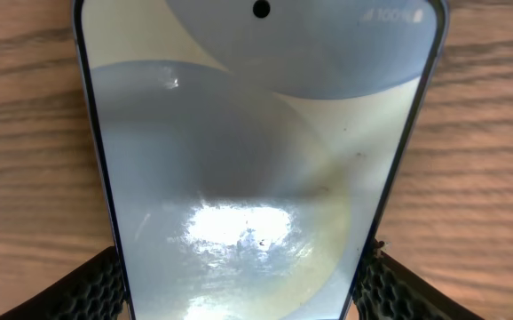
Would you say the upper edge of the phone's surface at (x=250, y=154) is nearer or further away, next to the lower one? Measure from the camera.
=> Nearer
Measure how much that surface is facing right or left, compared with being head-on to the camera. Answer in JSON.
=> {"direction": "right", "degrees": 2}
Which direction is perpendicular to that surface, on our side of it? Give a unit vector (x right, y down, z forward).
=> x=0.05, y=0.39, z=-0.92
